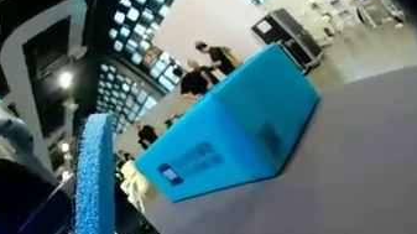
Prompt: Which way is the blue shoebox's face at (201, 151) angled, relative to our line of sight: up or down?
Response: down

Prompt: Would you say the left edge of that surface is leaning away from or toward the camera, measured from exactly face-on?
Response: away

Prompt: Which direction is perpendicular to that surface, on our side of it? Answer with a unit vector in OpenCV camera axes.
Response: x=-0.51, y=0.52, z=-0.68

